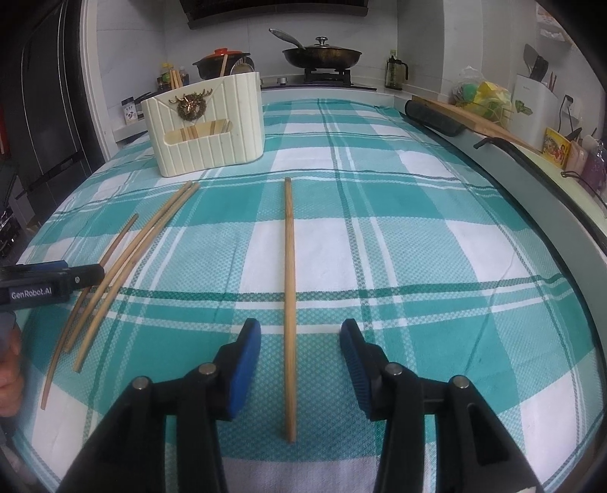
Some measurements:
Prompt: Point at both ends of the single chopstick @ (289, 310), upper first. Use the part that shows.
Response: (289, 177) and (291, 442)

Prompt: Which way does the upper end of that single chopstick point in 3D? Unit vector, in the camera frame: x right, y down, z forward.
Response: x=-0.04, y=-0.69, z=0.73

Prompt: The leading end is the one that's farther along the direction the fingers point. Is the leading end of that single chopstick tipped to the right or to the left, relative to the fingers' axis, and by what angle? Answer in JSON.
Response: {"direction": "left", "degrees": 2}

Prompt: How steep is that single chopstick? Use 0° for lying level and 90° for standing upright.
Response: 0°

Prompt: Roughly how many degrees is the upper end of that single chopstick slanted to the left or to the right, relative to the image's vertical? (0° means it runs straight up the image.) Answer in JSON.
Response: {"direction": "none", "degrees": 0}

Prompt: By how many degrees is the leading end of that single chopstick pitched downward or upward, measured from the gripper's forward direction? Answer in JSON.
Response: {"direction": "up", "degrees": 32}

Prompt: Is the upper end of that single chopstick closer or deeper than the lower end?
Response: Deeper

